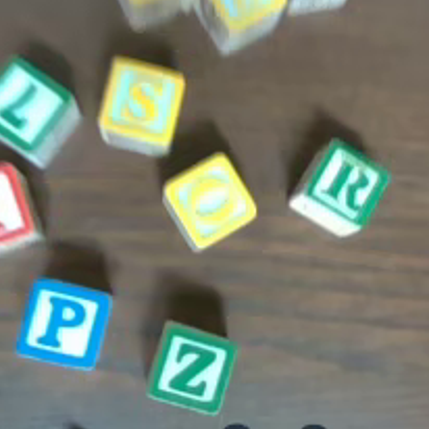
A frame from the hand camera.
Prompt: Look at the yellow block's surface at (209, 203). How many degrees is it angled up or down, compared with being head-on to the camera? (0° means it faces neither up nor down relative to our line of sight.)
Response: up by 5°

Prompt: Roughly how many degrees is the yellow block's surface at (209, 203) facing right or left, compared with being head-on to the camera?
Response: right by 6°

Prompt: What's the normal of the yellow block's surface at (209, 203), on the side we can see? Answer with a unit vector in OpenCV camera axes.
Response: (0.12, -0.06, -0.99)

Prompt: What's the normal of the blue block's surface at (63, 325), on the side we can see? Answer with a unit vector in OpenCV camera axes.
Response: (0.11, -0.10, -0.99)

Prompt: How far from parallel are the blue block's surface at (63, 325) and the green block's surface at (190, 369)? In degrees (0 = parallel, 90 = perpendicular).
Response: 1°

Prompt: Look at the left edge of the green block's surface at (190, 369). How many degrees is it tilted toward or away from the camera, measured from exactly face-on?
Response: toward by 4°

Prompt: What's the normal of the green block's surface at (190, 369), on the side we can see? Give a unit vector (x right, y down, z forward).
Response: (0.10, -0.10, -0.99)

